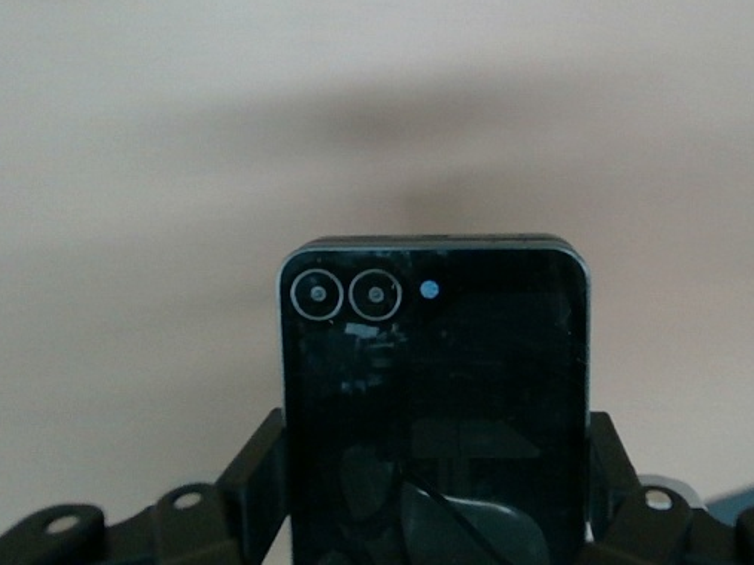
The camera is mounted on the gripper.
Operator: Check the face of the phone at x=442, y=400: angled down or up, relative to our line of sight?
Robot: down
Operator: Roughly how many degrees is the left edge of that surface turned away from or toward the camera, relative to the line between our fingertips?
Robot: away by 1°
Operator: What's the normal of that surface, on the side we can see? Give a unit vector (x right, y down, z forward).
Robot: x=-0.19, y=0.20, z=-0.96
